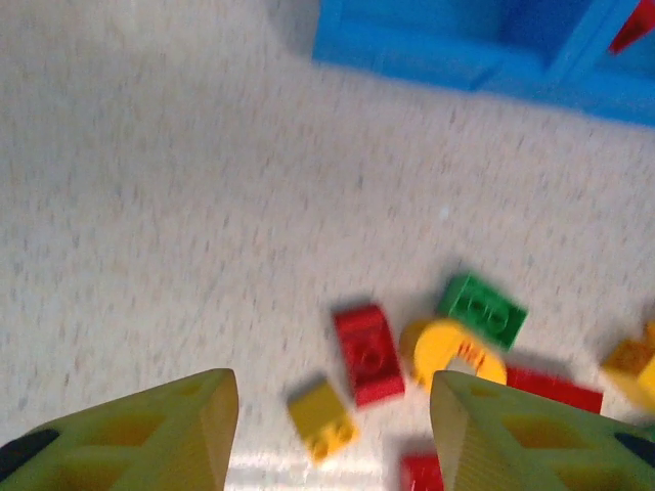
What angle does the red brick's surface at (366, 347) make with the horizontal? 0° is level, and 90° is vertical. 5°
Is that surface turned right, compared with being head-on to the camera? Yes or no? Yes
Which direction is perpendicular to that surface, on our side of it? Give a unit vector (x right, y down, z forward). x=0.07, y=-0.06, z=-1.00
